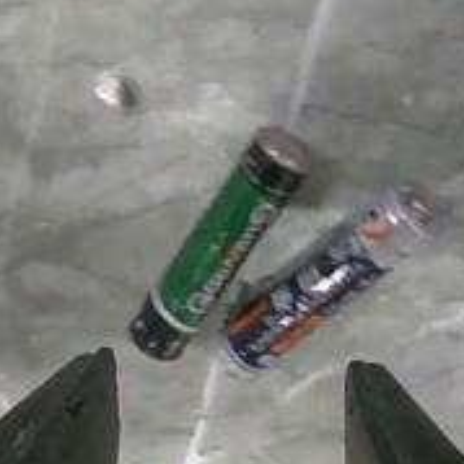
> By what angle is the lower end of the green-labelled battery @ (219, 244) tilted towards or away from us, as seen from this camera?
Away from us by 33°
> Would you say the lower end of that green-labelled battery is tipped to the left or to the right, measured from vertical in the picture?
To the left
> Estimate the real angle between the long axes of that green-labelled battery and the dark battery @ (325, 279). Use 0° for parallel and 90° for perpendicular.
13°
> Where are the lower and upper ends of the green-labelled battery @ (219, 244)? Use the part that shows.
(145, 353) and (293, 135)
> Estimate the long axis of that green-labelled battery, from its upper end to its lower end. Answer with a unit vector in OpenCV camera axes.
[-0.48, 0.71, 0.52]
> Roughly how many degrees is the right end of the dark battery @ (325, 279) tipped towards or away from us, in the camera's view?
Towards us by 30°
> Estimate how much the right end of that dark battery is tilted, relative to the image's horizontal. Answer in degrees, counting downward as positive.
-38
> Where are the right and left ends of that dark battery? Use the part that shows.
(424, 202) and (225, 356)
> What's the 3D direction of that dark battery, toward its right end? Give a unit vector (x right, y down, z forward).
[0.64, -0.55, -0.53]
